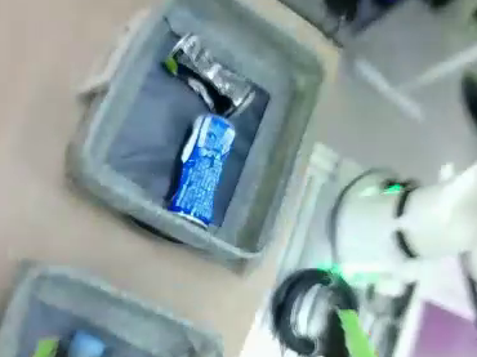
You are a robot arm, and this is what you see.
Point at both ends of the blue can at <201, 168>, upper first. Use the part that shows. <217, 115> and <186, 221>
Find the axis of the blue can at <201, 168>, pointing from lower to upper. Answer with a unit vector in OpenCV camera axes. [0.24, -0.91, 0.35]
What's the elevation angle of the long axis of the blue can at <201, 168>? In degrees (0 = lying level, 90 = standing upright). 1°
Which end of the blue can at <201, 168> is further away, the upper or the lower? Upper
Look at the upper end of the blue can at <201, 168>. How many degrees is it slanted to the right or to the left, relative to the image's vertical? 16° right
